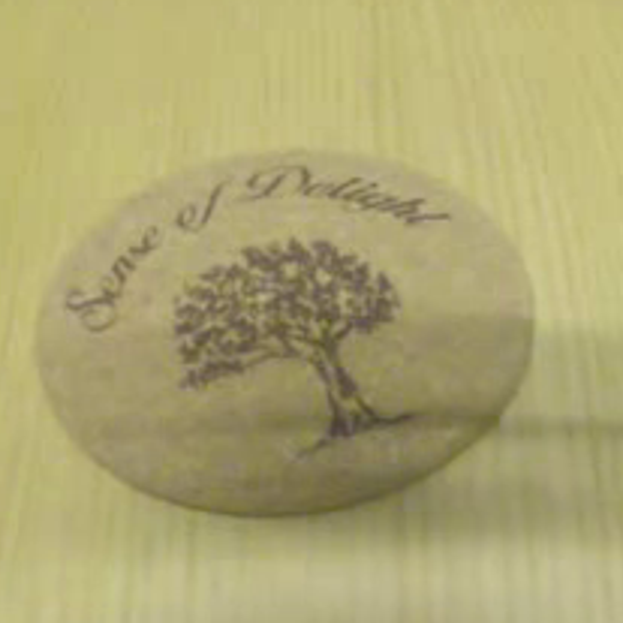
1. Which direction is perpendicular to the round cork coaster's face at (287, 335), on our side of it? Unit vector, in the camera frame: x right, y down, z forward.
[-0.13, -0.66, -0.74]
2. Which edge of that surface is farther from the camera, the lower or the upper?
upper
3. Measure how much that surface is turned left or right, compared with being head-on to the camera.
left by 12°
